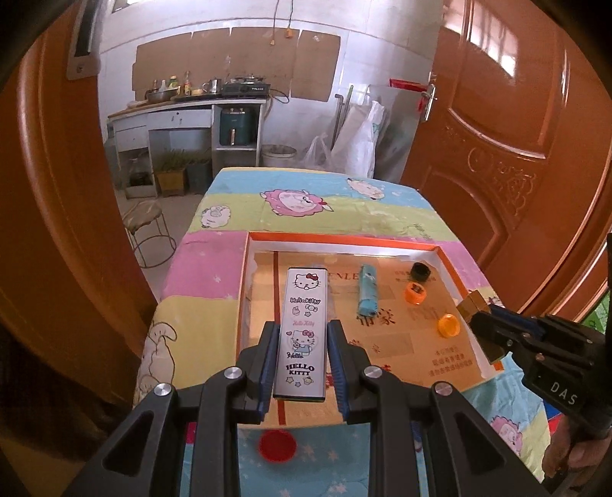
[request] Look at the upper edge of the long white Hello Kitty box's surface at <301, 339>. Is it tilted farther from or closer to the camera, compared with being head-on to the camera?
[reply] farther
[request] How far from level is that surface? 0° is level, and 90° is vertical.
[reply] 11 degrees
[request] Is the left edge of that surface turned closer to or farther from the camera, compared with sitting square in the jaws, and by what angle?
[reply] 0 degrees
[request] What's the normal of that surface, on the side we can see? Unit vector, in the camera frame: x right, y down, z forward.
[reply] [0.02, -0.68, -0.73]
